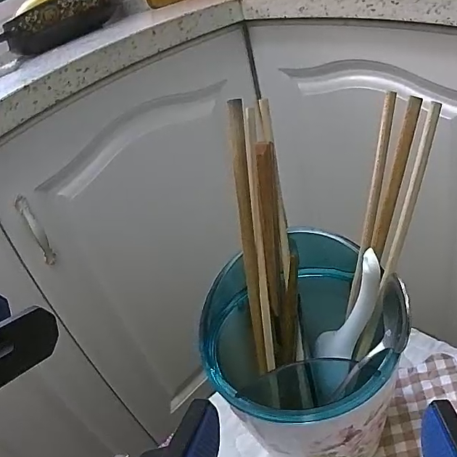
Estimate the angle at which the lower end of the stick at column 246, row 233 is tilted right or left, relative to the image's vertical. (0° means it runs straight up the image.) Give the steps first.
Ends: lower column 262, row 369; upper column 235, row 99
Result: 6° right
